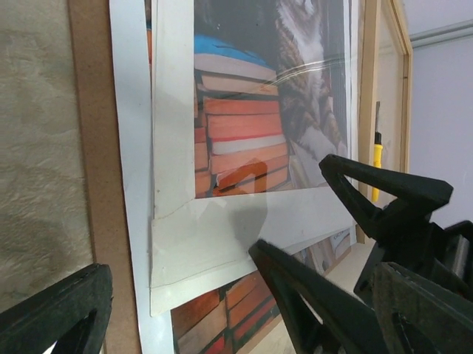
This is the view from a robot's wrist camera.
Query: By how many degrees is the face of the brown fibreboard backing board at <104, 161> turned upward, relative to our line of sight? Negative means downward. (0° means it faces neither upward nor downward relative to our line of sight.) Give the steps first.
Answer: Normal (right, down, forward): [0.80, 0.00, -0.60]
Result: 2
